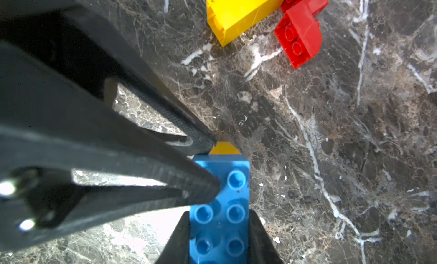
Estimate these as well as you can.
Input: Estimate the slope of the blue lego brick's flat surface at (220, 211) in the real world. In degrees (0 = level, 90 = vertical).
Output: 3 degrees
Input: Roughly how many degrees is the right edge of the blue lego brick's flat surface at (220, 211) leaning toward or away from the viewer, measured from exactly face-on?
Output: Away by 3 degrees
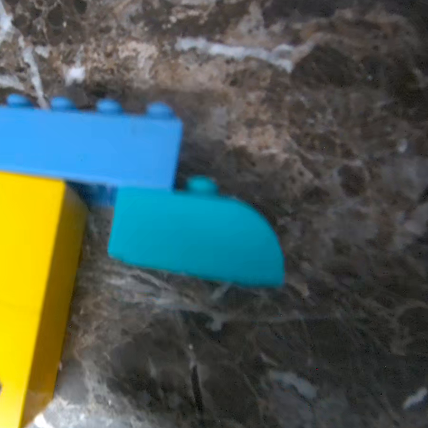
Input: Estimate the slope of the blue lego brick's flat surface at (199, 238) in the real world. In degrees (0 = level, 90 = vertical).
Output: 2 degrees
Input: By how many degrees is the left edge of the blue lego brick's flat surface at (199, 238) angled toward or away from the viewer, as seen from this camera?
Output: Toward by 6 degrees
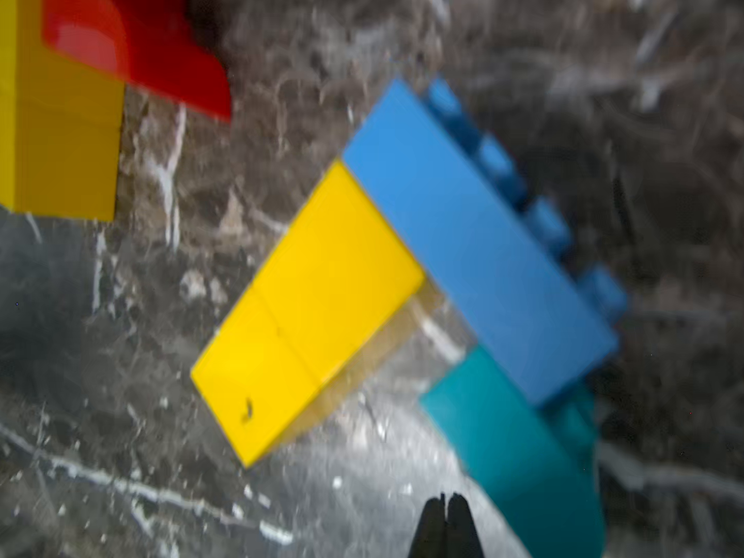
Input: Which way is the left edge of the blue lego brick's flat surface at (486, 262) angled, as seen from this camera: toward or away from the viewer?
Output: Away
